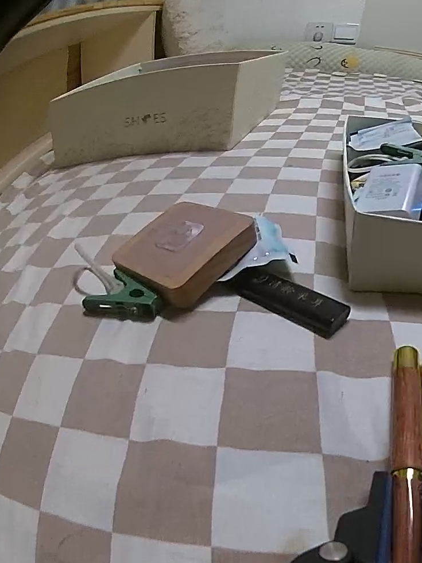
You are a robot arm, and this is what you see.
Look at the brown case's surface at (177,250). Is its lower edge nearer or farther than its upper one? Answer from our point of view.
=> Nearer.
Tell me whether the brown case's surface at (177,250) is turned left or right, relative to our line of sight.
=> Left.
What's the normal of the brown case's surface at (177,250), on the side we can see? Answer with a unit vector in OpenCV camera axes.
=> x=-0.27, y=-0.72, z=-0.64
